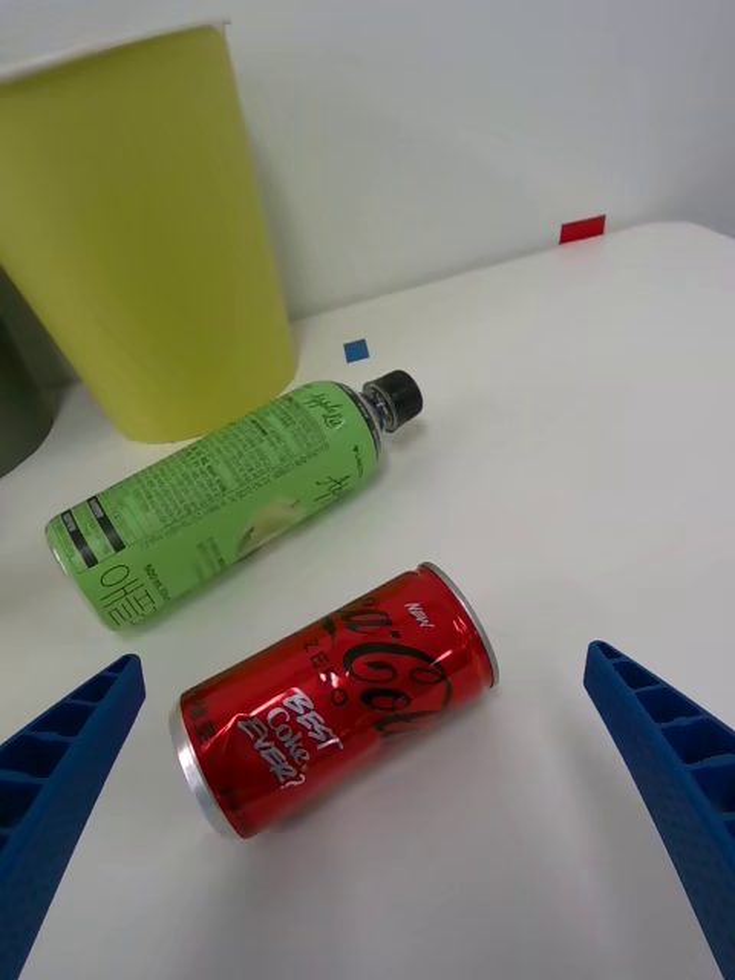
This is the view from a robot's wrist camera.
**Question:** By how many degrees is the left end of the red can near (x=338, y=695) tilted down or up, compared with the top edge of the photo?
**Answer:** Down by 32°.

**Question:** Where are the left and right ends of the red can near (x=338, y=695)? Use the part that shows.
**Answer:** (x=191, y=788) and (x=471, y=610)

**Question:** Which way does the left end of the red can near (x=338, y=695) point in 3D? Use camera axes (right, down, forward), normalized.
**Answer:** [-0.85, 0.47, -0.23]

